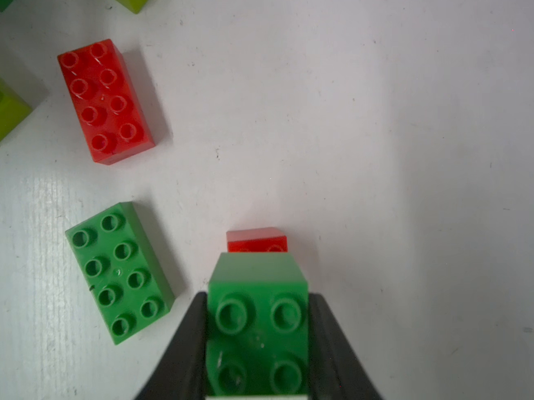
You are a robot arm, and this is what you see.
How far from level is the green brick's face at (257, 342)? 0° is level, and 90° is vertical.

6°

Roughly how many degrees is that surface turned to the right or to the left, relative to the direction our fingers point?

4° to the right

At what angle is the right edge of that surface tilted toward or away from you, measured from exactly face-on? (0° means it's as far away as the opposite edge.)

3° away from me

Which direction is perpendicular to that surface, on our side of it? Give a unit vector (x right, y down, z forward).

(0.08, -0.02, -1.00)

